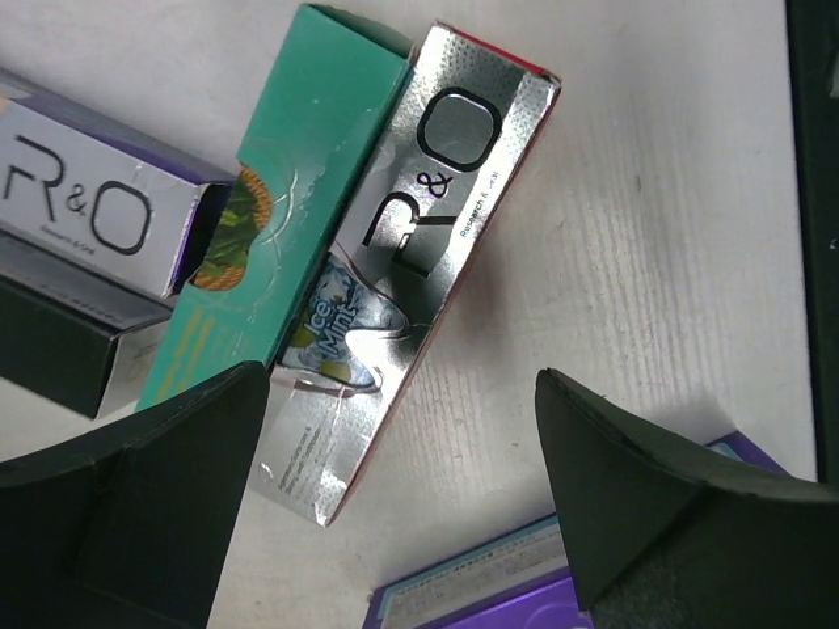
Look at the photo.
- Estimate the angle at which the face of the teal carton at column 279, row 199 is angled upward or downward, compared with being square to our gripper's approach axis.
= Up by 38 degrees
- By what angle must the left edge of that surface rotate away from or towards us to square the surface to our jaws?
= Turn it towards us by 7 degrees
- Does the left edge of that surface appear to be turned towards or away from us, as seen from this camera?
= Away
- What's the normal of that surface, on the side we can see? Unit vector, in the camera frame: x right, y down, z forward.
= [-0.13, 0.20, -0.97]
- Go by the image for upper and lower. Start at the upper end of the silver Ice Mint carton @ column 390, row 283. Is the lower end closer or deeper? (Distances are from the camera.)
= Deeper
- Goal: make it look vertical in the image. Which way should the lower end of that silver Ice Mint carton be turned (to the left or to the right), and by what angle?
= Turn it right by 25 degrees
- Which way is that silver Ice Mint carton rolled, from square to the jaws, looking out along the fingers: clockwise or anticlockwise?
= Clockwise
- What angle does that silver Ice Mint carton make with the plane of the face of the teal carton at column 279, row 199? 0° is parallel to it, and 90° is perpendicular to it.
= 1 degree
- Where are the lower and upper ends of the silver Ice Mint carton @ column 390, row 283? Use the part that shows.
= column 286, row 510 and column 498, row 47
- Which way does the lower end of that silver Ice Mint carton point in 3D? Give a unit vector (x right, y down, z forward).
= [-0.42, 0.87, 0.25]
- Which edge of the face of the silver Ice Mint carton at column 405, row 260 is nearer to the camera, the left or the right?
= Right
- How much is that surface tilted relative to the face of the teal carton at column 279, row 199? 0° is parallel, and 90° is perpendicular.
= 1 degree
